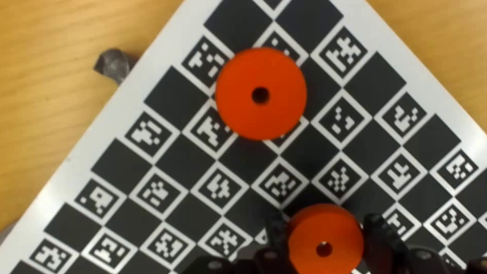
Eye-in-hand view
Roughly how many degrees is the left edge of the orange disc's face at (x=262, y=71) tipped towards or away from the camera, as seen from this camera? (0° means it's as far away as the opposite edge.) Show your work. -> Normal (right, down, forward): [0.02, 0.23, -0.97]
Result: towards by 4°
